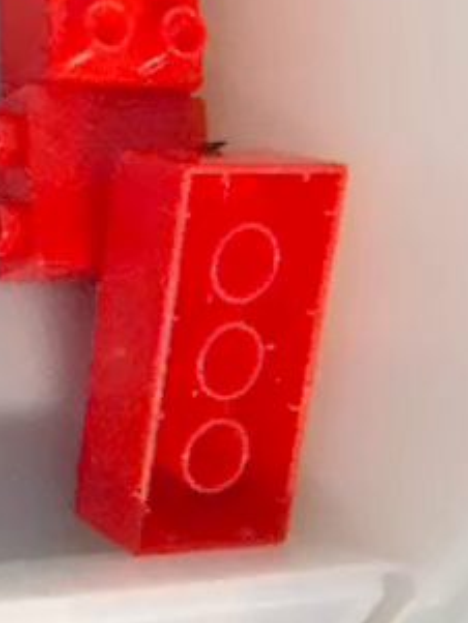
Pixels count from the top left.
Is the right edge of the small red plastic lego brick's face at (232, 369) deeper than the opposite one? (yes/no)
Yes.
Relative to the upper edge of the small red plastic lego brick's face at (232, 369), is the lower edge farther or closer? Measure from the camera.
Farther.
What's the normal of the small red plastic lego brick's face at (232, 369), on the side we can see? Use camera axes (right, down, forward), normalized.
x=0.51, y=0.17, z=-0.85
